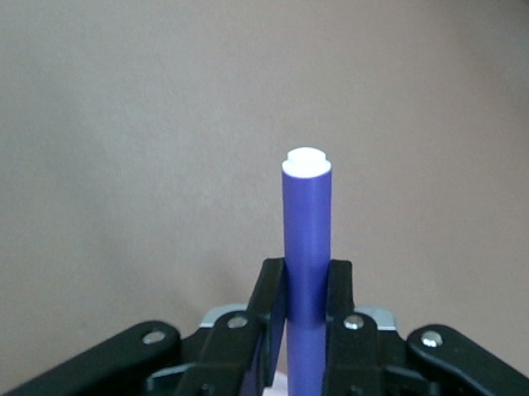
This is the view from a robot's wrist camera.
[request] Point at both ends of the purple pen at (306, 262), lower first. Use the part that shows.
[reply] (307, 395) and (306, 147)
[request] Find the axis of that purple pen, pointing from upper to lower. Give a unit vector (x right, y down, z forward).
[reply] (0.04, 0.91, 0.42)
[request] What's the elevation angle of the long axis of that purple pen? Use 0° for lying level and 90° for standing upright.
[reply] 33°
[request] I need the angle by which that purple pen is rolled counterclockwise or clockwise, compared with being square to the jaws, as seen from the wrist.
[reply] Clockwise by 2°
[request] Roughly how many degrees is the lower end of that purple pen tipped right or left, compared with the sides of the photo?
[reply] 0°
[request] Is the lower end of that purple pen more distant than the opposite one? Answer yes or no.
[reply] Yes
